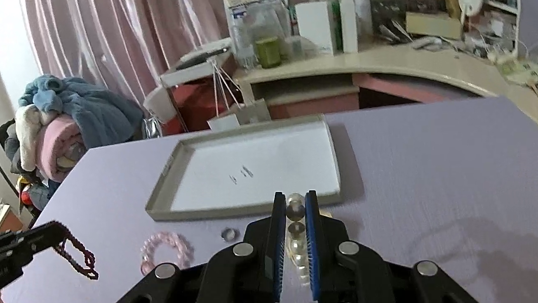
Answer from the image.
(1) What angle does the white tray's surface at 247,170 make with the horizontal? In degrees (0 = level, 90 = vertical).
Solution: 1°
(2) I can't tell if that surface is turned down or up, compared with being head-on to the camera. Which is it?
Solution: up
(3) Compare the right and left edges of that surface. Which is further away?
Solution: left
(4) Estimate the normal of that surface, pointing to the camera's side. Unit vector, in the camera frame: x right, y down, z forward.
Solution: (-0.25, -0.76, -0.60)
